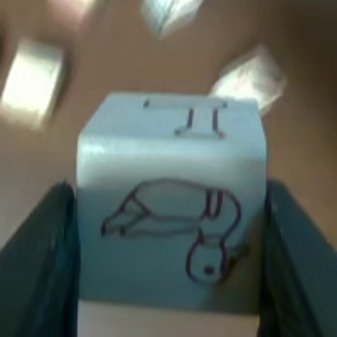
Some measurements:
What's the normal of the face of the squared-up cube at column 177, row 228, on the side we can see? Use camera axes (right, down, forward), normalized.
[-0.08, 0.36, -0.93]
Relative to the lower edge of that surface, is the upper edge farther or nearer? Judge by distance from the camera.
nearer
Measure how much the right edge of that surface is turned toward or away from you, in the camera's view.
toward me by 4°
